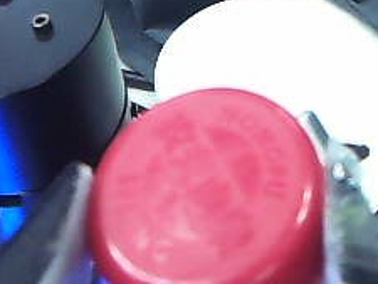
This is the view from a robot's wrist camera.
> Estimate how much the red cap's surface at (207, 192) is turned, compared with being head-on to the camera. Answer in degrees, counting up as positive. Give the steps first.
Normal (right, down, forward): (-0.15, -0.61, -0.78)
Result: 34
